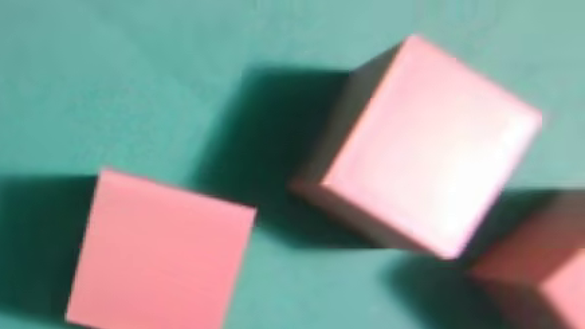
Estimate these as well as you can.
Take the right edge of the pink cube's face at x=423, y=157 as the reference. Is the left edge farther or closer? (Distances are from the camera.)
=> closer
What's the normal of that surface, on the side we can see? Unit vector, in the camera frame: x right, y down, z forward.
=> (0.22, 0.00, -0.98)
